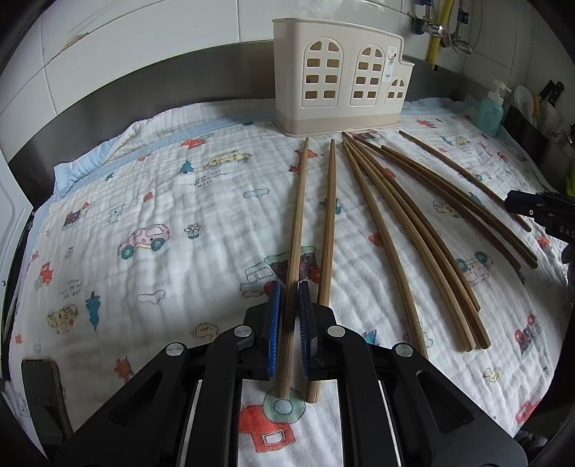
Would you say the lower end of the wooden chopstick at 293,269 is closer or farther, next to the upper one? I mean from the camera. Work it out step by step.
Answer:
Ends: lower 280,398; upper 305,137
Axis, upper to lower (right, down, forward): [-0.10, 0.79, -0.60]
Result: closer
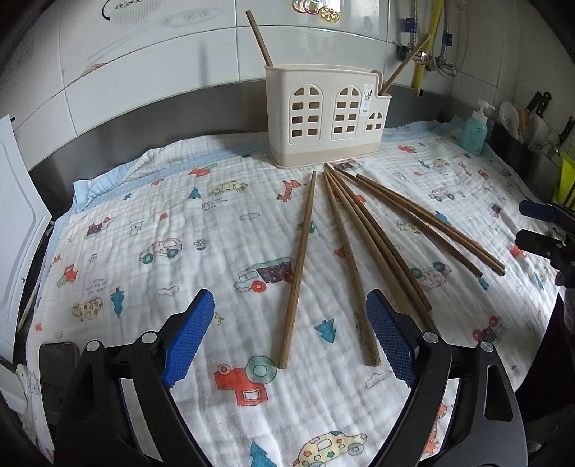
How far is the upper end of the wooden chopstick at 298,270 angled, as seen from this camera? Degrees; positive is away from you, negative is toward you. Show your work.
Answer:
Ends: upper 314,170; lower 281,368
Axis, lower to upper (right, down, forward): [0.17, -0.73, 0.66]
Result: 41
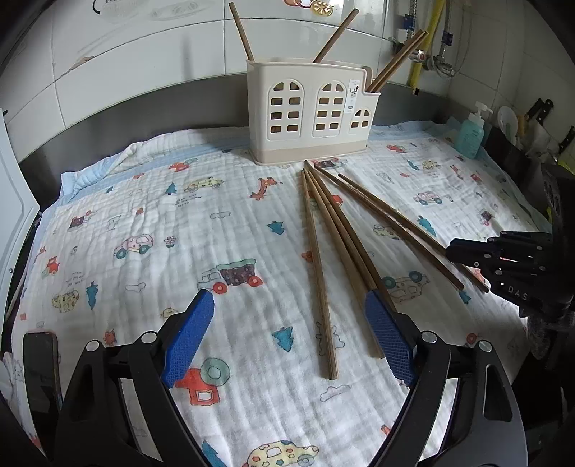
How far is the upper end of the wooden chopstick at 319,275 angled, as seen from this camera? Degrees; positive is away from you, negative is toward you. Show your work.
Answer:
Ends: upper 301,170; lower 334,379
Axis, lower to upper (right, down, forward): [-0.06, -0.76, 0.65]
Result: 37
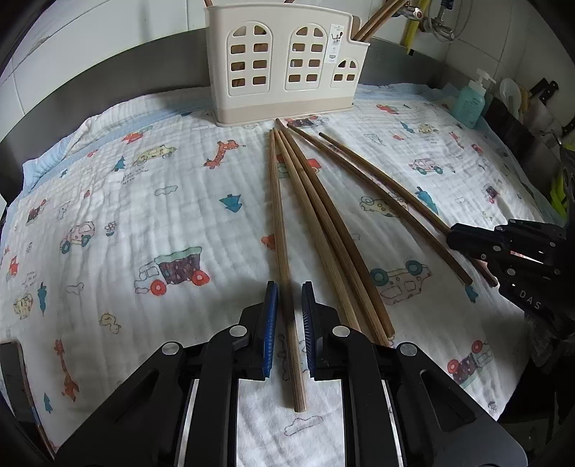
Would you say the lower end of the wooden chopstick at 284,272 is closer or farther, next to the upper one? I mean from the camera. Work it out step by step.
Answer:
Ends: lower 301,412; upper 270,130
Axis, upper to lower (right, down, forward): [0.11, 0.85, -0.51]
Result: closer
